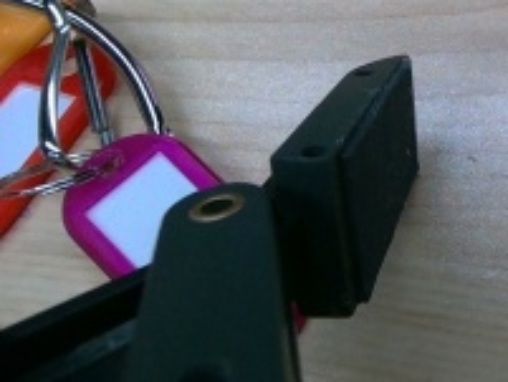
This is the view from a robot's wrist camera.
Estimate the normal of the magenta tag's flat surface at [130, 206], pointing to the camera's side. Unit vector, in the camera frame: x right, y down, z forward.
(-0.33, -0.30, -0.89)
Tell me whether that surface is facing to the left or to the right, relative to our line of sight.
left
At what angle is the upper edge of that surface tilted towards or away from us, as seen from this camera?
20 deg away
